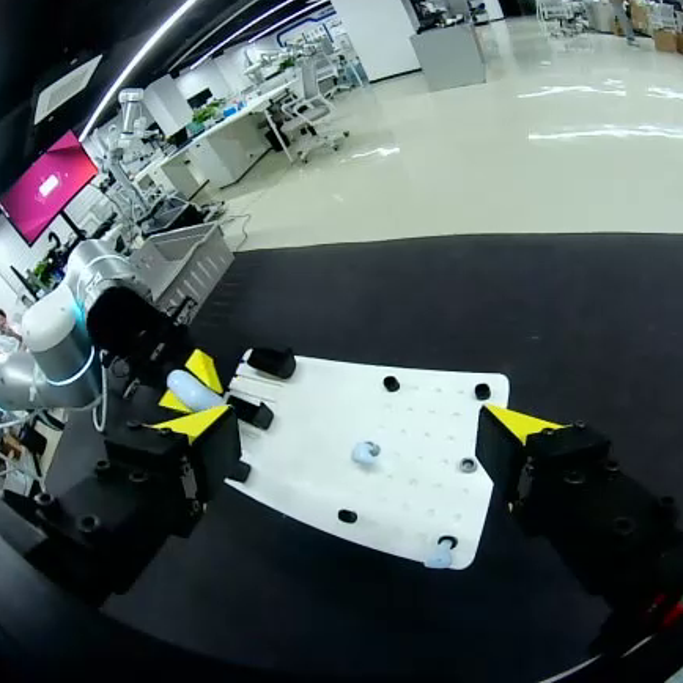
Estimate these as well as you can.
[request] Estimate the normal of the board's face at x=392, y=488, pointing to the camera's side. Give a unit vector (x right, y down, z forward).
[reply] x=-0.42, y=-0.54, z=-0.73
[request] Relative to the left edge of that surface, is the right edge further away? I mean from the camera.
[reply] Nope.
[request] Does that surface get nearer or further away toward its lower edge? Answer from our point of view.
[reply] Nearer.
